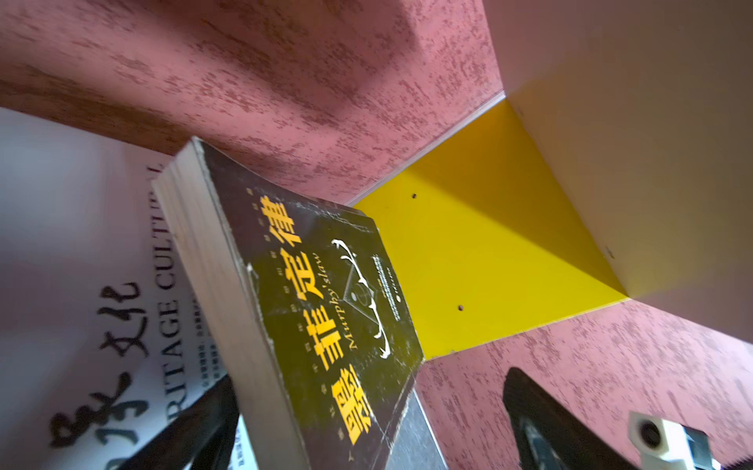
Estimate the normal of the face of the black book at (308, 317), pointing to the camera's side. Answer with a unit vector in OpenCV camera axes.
[0.89, -0.41, -0.20]
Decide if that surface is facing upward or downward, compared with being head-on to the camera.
up
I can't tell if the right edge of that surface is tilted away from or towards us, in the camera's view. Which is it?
away
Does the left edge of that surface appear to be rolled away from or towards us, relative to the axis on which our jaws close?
towards
